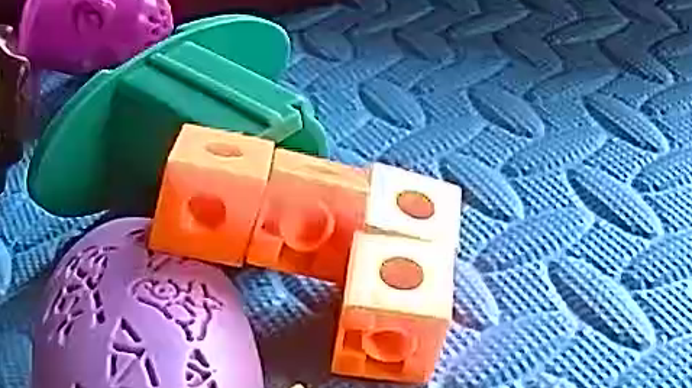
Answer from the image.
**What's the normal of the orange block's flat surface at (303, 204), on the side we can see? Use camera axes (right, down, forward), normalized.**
[0.08, 0.13, -0.99]

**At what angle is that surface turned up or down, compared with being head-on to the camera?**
Down by 8°.

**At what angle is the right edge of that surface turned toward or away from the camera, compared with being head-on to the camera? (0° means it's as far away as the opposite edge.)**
Away by 2°.

